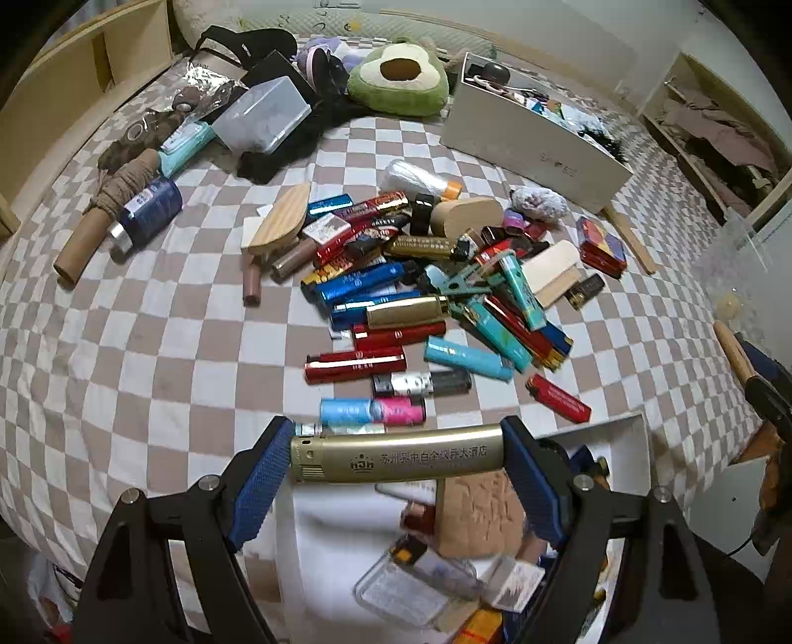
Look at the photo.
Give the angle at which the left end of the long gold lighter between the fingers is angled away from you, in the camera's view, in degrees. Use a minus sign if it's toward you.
3
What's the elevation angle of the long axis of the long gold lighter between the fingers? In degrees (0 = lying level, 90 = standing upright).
13°
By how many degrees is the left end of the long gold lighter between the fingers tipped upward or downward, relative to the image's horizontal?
down by 5°
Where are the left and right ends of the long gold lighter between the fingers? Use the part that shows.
(290,462) and (505,444)
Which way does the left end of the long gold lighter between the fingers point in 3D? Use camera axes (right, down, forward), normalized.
[-0.99, 0.10, 0.02]
